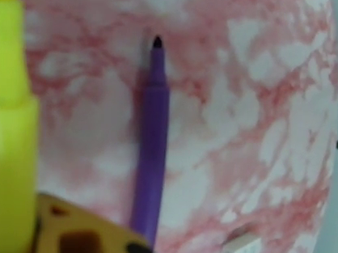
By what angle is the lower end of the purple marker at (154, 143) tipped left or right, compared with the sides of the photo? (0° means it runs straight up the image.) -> Left by 4 deg
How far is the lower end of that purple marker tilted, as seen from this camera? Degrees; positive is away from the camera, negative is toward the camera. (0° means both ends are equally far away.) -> 7
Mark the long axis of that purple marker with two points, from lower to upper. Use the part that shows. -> (140, 247) and (156, 36)
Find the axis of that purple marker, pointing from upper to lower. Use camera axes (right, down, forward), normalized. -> x=-0.03, y=1.00, z=0.06
